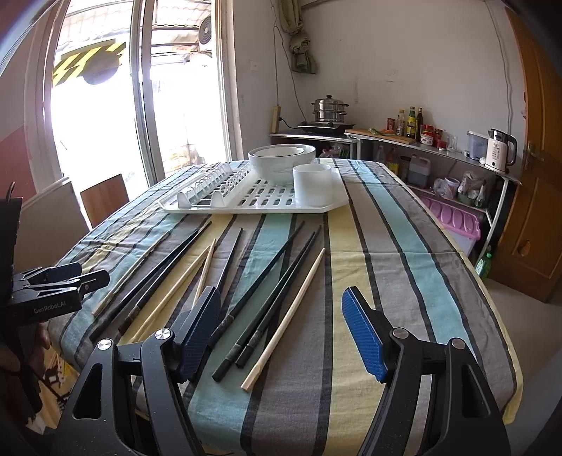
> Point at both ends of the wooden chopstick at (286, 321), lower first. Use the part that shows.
(243, 390) and (324, 248)
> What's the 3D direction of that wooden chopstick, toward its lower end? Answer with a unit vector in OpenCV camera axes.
(-0.43, 0.47, -0.77)
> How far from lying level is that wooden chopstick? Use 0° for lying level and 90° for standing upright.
1 deg
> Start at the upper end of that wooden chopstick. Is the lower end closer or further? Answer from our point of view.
closer
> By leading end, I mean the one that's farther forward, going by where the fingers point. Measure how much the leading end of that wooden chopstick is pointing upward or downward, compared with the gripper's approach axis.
up by 19 deg
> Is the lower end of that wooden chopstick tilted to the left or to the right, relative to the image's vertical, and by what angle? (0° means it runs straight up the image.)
left by 30 deg
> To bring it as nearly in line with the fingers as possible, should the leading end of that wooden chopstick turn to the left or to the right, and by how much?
turn it left by 27 deg
